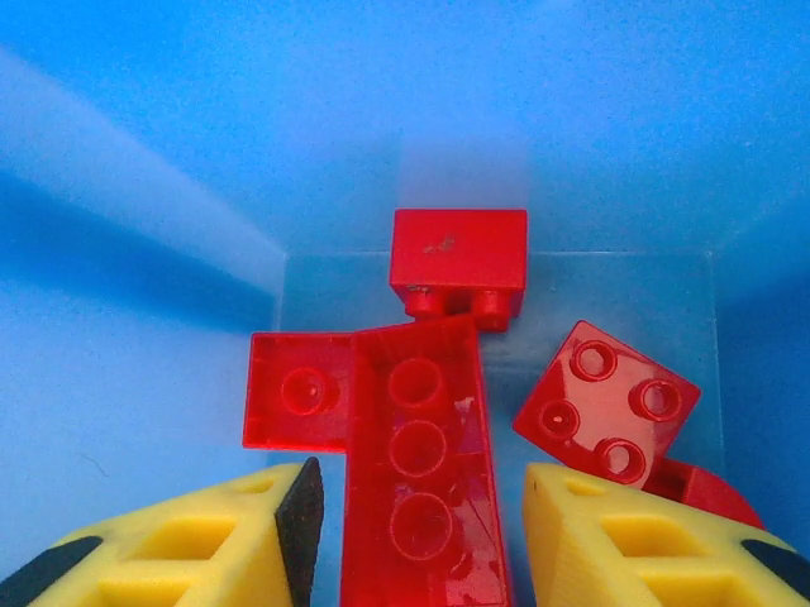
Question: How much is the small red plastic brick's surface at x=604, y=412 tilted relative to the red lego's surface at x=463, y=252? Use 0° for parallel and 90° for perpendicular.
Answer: 8 degrees

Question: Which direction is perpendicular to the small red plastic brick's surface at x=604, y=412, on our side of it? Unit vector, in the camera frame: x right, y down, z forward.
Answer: (-0.23, -0.23, -0.95)

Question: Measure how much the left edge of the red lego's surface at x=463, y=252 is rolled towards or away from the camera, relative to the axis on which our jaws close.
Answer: Away from the camera by 9 degrees

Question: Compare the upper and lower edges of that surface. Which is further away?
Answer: The upper edge

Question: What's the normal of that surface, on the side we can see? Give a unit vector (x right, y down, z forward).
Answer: (-0.18, -0.11, -0.98)

